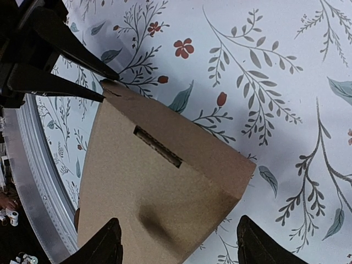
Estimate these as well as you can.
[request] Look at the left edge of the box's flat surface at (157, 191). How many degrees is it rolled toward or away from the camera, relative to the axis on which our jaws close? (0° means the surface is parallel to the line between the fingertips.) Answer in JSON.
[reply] {"direction": "away", "degrees": 30}
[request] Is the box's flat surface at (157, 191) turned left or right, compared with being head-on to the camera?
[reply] Left.
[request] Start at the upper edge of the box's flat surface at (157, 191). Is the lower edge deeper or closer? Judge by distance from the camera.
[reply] Deeper.
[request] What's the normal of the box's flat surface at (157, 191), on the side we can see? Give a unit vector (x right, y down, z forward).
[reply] (-0.51, 0.12, -0.85)
